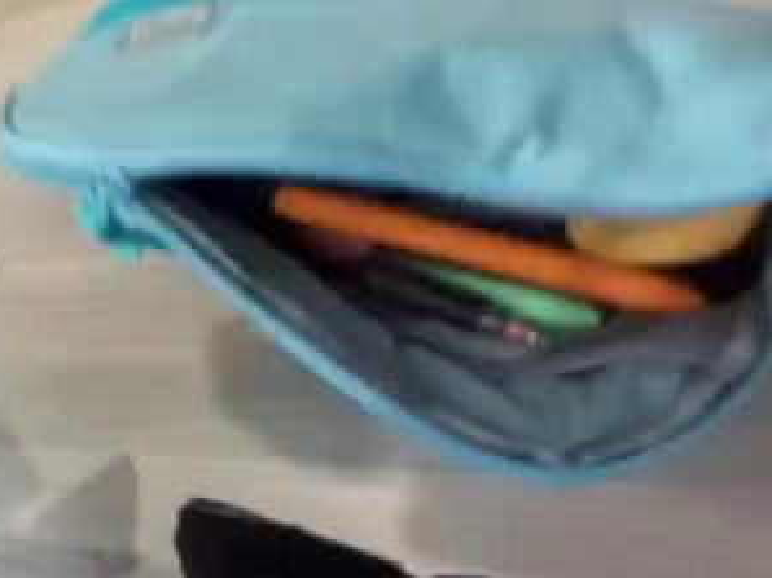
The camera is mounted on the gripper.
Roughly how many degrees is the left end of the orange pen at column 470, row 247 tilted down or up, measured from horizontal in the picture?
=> 14° up
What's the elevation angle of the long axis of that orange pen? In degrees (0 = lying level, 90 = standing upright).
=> 10°
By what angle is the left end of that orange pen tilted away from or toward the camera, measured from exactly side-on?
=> 1° away
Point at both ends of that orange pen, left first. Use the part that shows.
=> column 273, row 196 and column 702, row 307
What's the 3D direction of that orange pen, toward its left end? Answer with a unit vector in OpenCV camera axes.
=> [-0.94, -0.32, 0.08]
